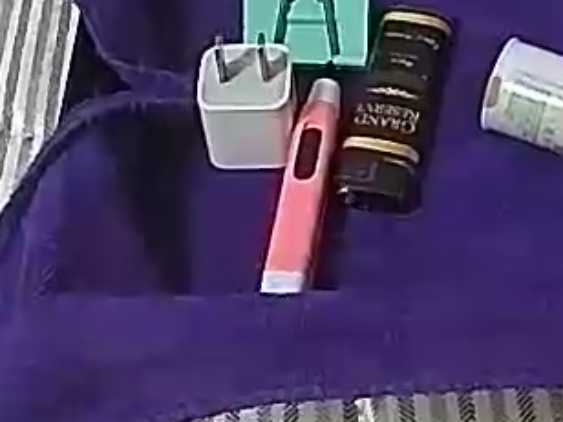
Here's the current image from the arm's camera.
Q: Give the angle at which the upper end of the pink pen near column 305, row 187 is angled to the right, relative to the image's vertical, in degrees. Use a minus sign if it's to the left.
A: 10
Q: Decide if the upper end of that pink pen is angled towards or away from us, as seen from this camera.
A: away from us
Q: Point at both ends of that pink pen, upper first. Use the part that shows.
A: column 325, row 78 and column 285, row 297
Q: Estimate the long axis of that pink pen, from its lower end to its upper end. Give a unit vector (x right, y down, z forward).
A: (0.15, -0.80, 0.58)
